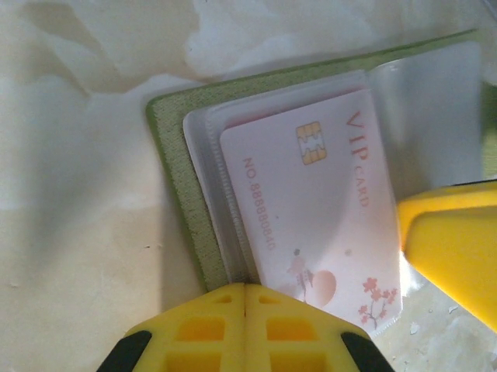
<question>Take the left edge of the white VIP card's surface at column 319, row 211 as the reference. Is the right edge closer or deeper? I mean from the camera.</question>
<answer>Deeper</answer>
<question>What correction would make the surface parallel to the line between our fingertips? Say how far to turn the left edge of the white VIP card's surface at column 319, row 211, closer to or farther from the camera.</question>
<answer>Turn it farther from the camera by 25°</answer>
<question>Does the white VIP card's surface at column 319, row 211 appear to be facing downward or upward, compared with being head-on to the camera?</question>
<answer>Downward</answer>
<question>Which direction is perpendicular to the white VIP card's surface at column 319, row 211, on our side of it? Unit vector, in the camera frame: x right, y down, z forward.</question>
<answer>x=0.44, y=0.09, z=-0.89</answer>
